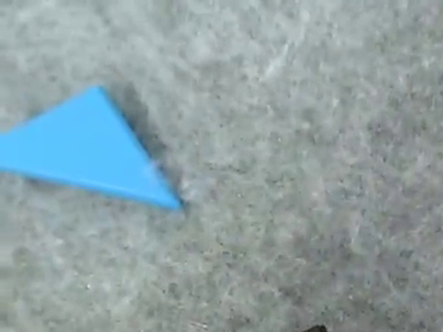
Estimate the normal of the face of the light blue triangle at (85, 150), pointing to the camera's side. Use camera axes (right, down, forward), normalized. (-0.10, -0.21, -0.97)
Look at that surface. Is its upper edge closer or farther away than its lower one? farther away
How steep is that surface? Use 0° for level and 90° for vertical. 3 deg
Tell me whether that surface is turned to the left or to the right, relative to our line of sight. left
